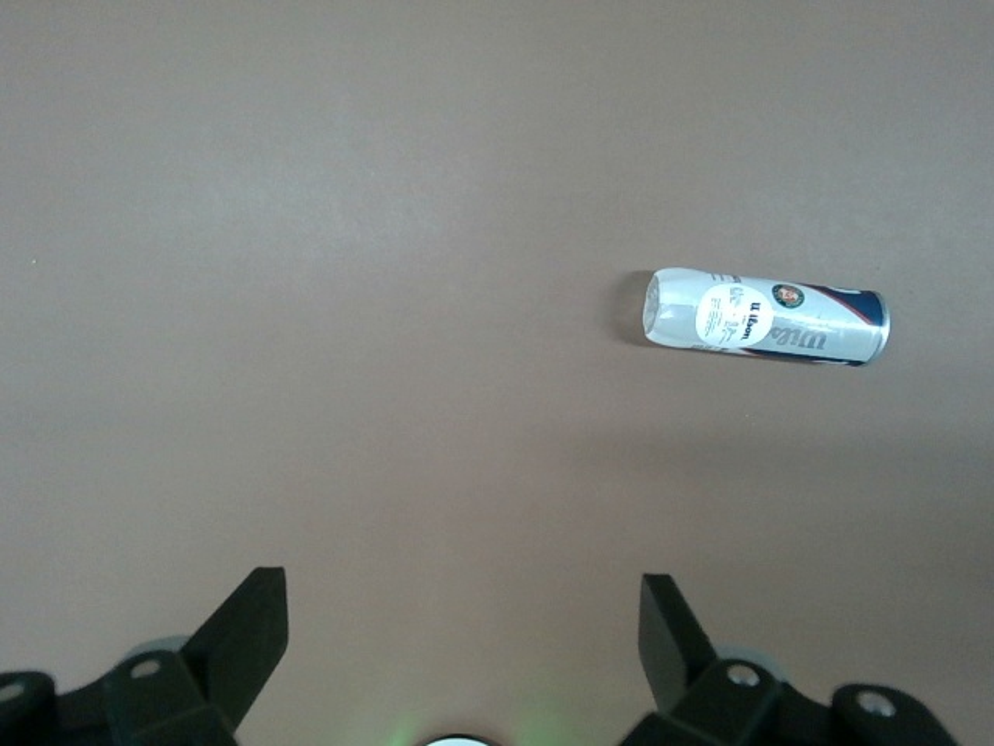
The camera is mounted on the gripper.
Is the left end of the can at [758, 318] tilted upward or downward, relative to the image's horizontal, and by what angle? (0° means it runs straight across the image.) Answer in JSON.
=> {"direction": "up", "degrees": 8}
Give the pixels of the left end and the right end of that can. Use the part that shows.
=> [643, 302] and [889, 336]
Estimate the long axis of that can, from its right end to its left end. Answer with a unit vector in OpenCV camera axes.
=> x=-0.99, y=-0.13, z=0.01
